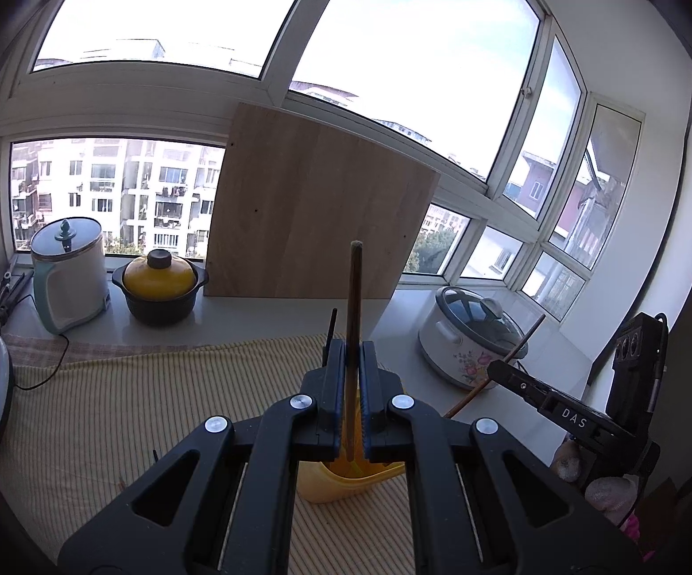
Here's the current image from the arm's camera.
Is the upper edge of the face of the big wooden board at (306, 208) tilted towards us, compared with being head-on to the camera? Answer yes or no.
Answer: Yes
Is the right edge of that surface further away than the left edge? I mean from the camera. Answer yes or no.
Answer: Yes
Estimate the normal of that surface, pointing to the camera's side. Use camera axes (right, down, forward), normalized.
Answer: [0.47, 0.51, -0.72]
